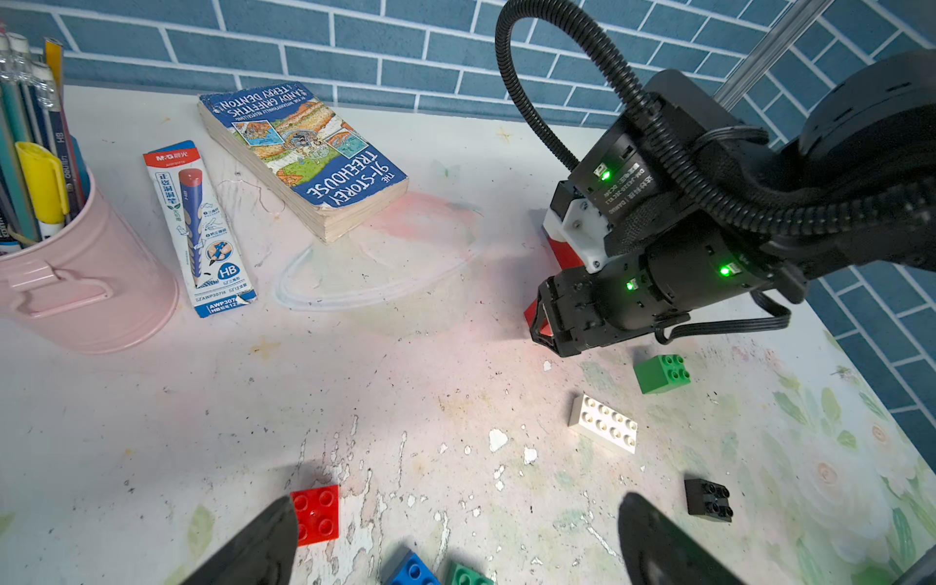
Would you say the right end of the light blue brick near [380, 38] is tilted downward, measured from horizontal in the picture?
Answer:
Yes.
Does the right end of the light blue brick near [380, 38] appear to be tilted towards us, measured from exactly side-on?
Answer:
No.
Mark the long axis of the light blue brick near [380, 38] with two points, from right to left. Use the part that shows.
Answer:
[424, 46] and [334, 30]
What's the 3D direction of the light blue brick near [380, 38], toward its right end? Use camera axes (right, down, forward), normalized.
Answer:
[0.92, -0.09, 0.39]
